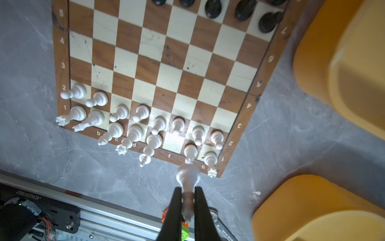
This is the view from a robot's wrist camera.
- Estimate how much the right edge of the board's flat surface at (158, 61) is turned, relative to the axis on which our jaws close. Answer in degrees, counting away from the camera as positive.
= -5
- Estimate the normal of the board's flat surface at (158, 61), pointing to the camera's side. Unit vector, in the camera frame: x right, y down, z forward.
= [-0.05, 0.38, -0.93]
